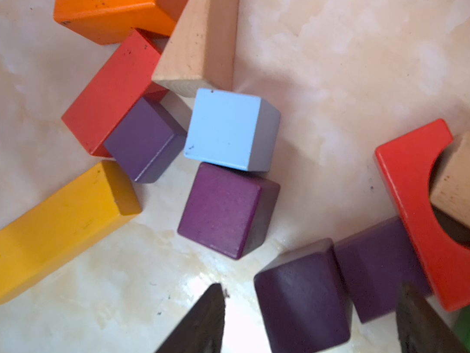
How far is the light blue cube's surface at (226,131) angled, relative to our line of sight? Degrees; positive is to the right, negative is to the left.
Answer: -26
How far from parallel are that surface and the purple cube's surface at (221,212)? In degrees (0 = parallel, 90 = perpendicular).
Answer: 2°
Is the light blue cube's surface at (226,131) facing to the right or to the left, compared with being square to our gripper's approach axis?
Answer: left
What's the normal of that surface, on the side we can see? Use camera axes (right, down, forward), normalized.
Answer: [-0.41, -0.01, -0.91]
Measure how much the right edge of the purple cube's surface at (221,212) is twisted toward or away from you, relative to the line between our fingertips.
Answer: toward by 9°
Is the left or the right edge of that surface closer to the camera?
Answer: right
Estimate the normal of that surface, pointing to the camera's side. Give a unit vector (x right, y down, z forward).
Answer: [-0.39, -0.02, -0.92]
